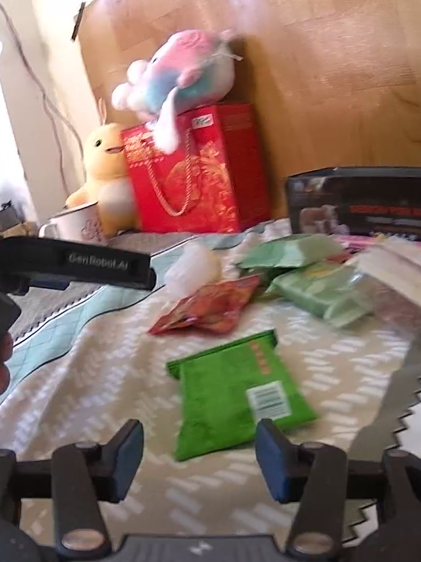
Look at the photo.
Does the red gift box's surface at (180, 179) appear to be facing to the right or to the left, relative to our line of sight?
Left.
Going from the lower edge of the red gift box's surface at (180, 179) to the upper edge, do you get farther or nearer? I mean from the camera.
Nearer.
